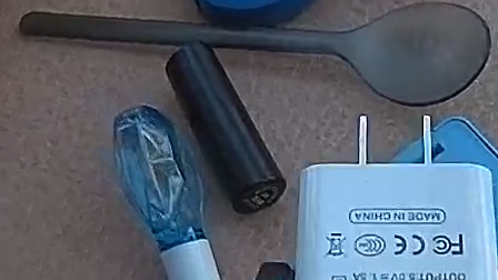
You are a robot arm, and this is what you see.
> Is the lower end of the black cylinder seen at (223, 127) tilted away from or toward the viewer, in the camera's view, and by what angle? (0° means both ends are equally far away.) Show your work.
Ends: lower (264, 208); upper (183, 45)
Axis, upper to lower (right, down, forward): (0.42, 0.80, -0.43)
Result: Toward by 28 degrees.
